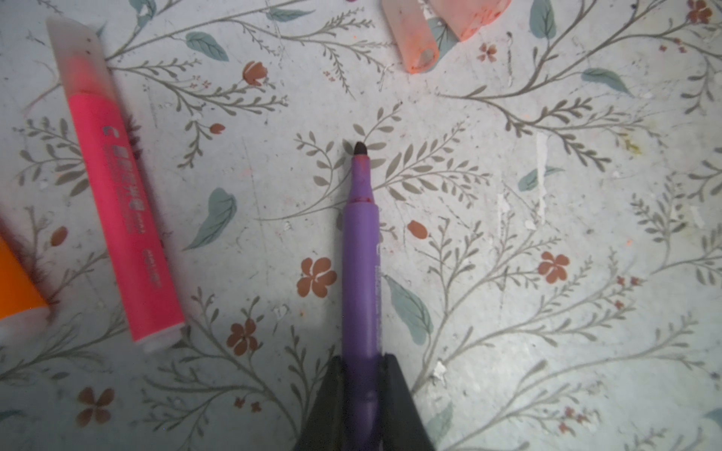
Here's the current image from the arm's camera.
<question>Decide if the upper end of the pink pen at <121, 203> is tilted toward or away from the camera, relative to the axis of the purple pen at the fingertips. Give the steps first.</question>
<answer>Ends: upper <69, 19>; lower <162, 349>
Axis, lower to upper (right, down, forward): [-0.41, -0.90, 0.15]
Other ends: upper <360, 142>; lower <361, 450>
Other axis, lower to upper: [0.00, -0.97, 0.25]
Result: Away.</answer>
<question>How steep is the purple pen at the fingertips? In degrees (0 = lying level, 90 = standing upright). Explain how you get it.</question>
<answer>Ends: upper <360, 142>; lower <361, 450>
Axis, lower to upper (right, down, forward): [0.00, -0.97, 0.25]
Up: [0.05, -0.16, -0.99]
Result: 5°.</answer>
